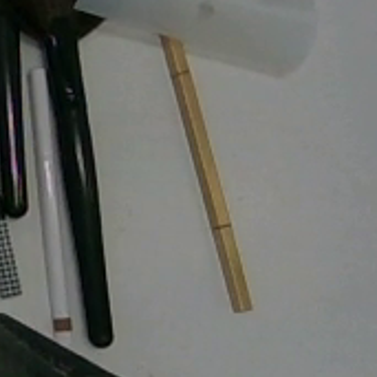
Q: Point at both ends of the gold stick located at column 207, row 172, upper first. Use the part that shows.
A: column 171, row 35 and column 243, row 312
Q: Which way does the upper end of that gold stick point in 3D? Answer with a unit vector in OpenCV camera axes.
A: x=-0.24, y=-0.97, z=0.00
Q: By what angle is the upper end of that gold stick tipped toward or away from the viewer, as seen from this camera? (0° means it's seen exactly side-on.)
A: Away by 1 degree
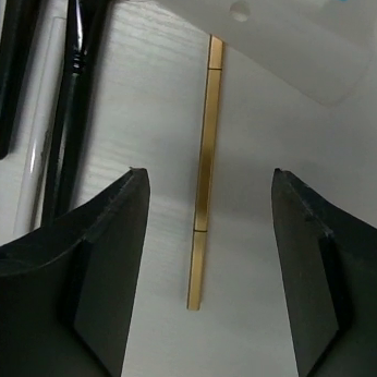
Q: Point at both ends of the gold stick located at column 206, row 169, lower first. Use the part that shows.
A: column 193, row 310 and column 218, row 36
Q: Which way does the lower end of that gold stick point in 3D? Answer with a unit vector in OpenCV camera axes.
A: x=-0.08, y=0.95, z=0.32
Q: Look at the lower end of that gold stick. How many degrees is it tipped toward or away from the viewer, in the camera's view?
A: Away by 17 degrees
